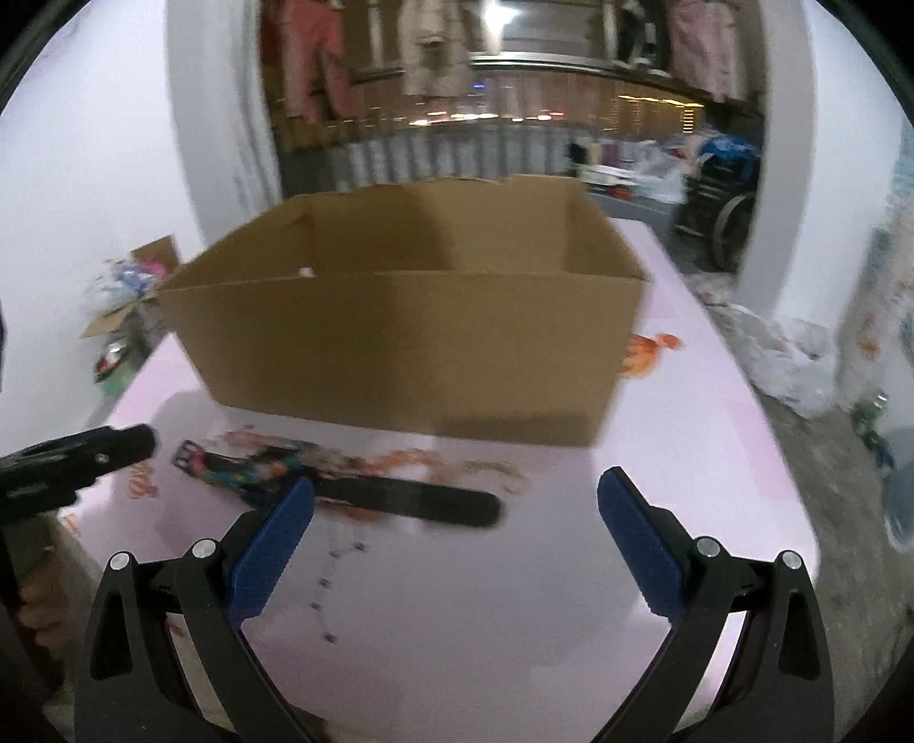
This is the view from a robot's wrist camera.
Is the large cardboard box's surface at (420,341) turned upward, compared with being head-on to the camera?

nope

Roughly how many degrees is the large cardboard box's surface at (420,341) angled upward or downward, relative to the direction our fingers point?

down by 31 deg

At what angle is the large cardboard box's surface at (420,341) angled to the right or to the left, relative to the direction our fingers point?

left by 12 deg

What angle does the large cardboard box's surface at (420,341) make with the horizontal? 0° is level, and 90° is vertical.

89 deg

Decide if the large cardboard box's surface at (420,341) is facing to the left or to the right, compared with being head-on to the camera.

left

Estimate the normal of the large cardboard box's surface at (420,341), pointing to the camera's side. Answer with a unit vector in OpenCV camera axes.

x=-0.18, y=0.69, z=-0.70

